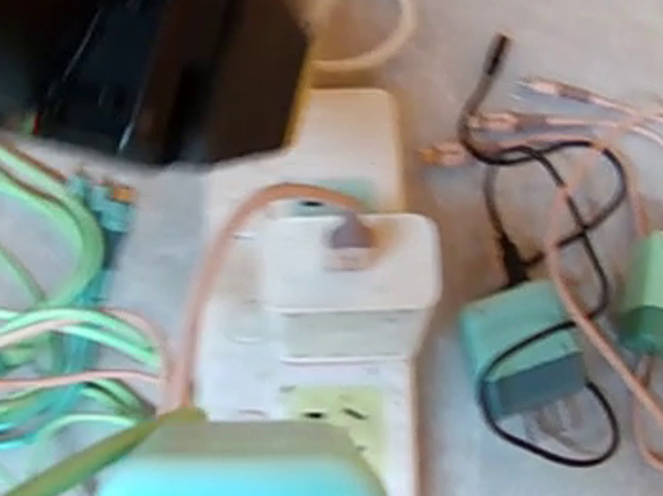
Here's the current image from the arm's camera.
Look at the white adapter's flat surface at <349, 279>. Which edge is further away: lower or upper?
Upper

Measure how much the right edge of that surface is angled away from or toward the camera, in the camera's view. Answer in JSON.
{"direction": "away", "degrees": 1}

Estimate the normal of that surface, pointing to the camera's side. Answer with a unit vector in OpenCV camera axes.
(0.00, -0.38, -0.93)

